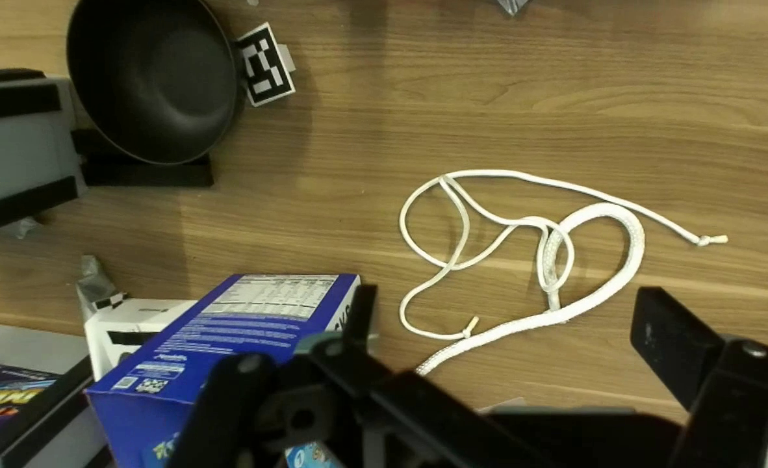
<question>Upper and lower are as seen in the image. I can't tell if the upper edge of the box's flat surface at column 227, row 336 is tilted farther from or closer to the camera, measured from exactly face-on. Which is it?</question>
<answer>farther</answer>
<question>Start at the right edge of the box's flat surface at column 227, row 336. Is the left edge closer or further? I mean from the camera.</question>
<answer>further</answer>
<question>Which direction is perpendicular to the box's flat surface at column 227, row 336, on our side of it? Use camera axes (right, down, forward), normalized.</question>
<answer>(-0.08, -0.94, -0.34)</answer>
